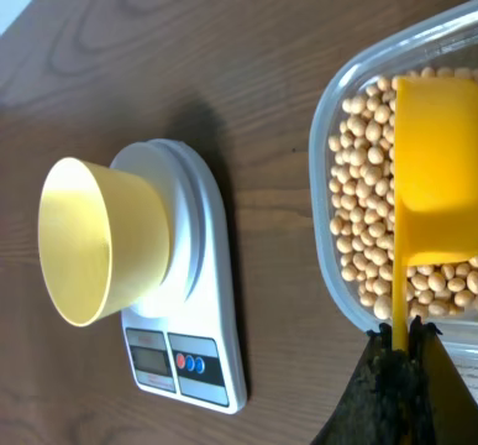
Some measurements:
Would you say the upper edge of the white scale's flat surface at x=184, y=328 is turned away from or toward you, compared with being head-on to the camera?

Toward.

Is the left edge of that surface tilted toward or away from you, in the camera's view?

Away.

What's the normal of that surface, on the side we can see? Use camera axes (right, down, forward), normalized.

(-0.78, 0.16, -0.61)

